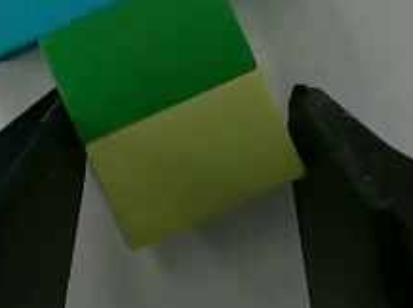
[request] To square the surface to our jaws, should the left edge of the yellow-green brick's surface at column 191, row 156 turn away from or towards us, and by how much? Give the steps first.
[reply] Normal (right, down, forward): x=-0.02, y=0.20, z=-0.98
Line between the fingertips: x=1.00, y=-0.01, z=0.01
Result: Turn it towards us by 1°
